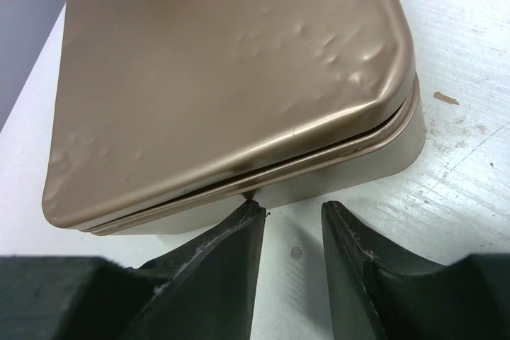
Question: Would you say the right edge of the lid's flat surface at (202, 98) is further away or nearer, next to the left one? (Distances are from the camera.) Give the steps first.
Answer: Normal (right, down, forward): x=-0.55, y=-0.20, z=-0.81
Result: nearer

